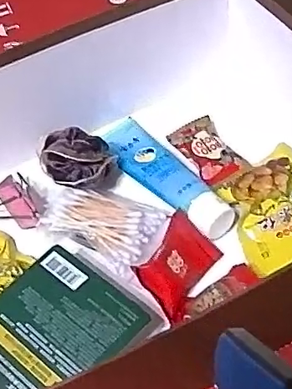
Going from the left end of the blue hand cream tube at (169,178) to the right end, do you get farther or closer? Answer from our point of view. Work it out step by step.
Ends: right (229,231); left (109,126)
Axis, left to right (right, down, forward): (0.56, 0.52, -0.64)
Result: Closer.
